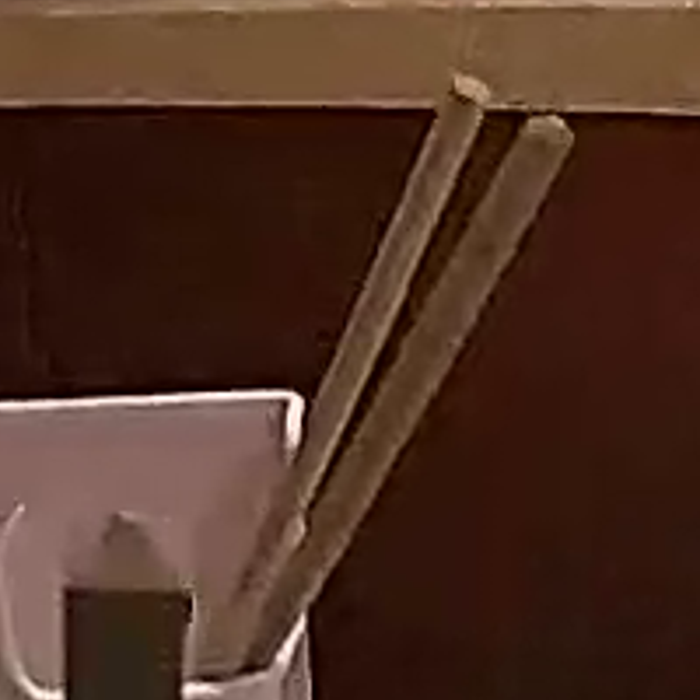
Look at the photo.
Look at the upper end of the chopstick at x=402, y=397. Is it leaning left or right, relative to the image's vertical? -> Right
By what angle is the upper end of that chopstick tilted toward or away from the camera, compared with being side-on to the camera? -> Toward by 39°
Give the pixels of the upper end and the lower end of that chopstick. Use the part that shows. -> x=559, y=113 and x=243, y=680
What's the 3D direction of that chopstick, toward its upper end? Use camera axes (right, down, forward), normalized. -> (0.37, -0.70, -0.61)
